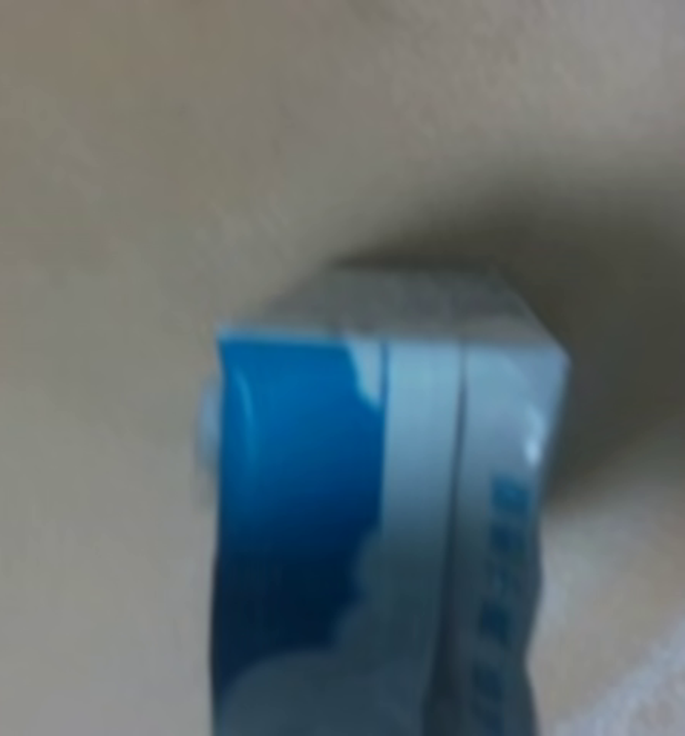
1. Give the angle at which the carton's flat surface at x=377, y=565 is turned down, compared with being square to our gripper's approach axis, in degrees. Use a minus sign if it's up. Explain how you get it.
Normal (right, down, forward): (-0.03, 0.25, -0.97)
Fingers: (-0.05, -0.39, 0.92)
Result: -8
